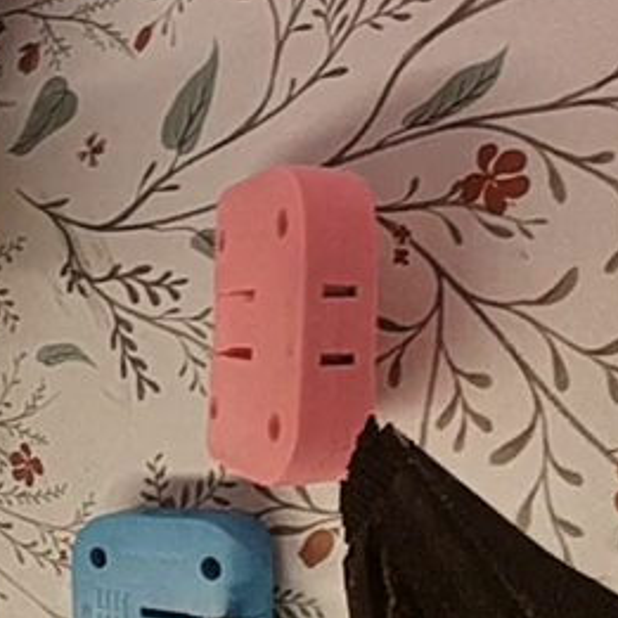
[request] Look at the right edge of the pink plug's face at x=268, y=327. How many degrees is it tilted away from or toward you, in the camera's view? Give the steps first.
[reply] Normal (right, down, forward): [-0.90, -0.02, -0.44]
Result: Toward me by 67 deg.
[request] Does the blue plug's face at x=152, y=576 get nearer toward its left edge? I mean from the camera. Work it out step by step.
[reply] Normal (right, down, forward): [-0.48, -0.04, -0.88]
Result: No.
